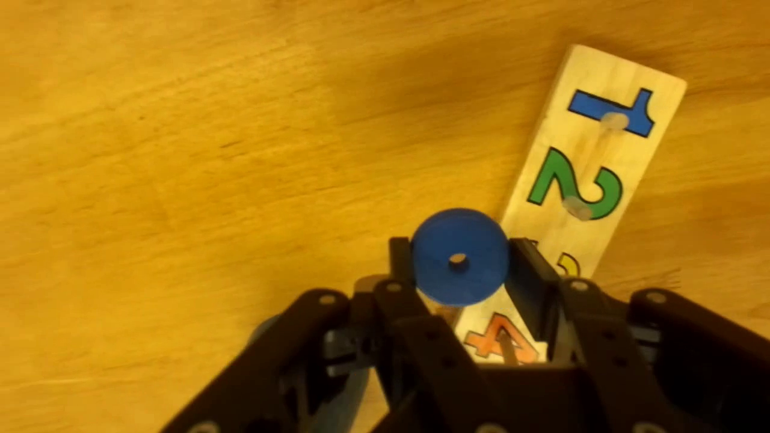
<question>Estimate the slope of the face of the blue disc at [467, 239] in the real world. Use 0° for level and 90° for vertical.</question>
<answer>20°</answer>
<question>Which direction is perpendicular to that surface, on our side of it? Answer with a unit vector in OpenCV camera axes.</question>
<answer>(-0.01, -0.03, -1.00)</answer>
